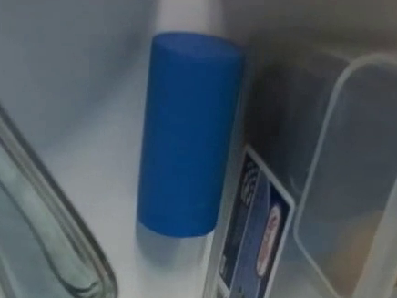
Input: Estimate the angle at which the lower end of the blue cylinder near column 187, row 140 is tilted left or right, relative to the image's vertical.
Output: left by 6 degrees
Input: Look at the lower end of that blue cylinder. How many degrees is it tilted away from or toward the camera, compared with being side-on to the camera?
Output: away by 23 degrees
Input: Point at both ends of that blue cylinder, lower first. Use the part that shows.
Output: column 177, row 238 and column 198, row 33
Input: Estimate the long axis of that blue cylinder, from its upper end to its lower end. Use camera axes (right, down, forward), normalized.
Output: (-0.11, 0.92, 0.39)
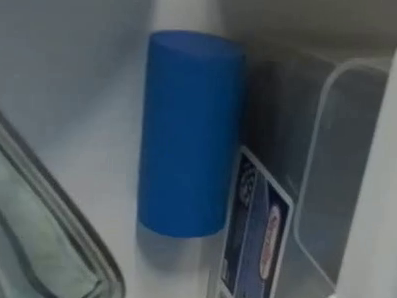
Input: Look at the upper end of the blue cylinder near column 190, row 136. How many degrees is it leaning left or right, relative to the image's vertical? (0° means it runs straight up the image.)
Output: right by 5 degrees
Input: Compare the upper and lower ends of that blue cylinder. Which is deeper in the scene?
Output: lower
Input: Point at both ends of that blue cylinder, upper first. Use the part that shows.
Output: column 199, row 32 and column 181, row 237
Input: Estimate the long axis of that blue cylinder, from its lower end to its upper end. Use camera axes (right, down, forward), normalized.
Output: (0.09, -0.94, -0.32)
